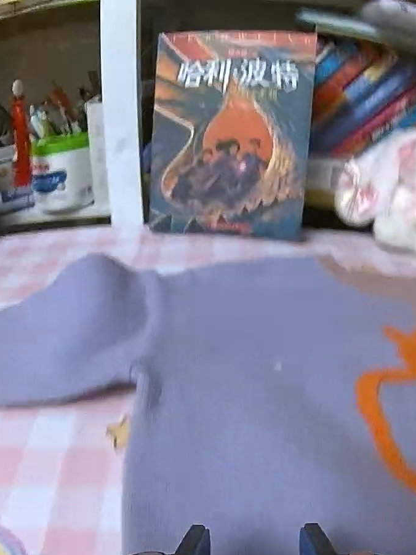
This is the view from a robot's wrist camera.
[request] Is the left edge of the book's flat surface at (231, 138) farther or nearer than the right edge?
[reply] Farther.
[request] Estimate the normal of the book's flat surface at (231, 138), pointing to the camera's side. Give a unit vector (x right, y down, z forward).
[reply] (-0.23, 0.22, -0.95)
